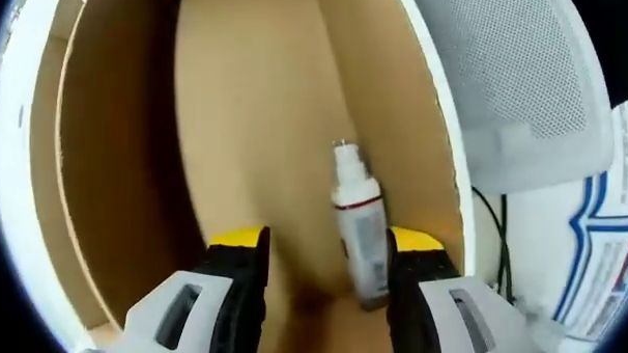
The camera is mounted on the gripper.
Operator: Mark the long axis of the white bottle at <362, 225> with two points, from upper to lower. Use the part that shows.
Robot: <348, 140> and <374, 308>
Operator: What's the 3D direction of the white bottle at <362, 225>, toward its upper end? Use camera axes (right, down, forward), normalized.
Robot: [-0.16, -0.99, -0.04]
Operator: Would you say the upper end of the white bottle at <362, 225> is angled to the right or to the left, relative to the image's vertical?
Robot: To the left.
